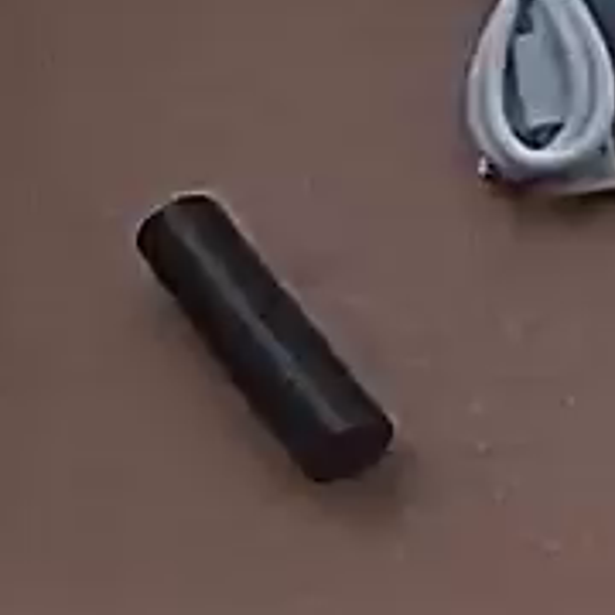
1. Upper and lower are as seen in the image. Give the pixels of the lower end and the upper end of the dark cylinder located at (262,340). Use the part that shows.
(366,474) and (162,203)
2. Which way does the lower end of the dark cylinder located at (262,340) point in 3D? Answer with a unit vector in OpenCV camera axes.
x=0.53, y=0.75, z=-0.40
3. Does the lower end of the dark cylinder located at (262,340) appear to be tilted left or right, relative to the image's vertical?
Right
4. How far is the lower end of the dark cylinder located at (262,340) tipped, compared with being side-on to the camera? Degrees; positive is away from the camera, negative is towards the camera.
-23
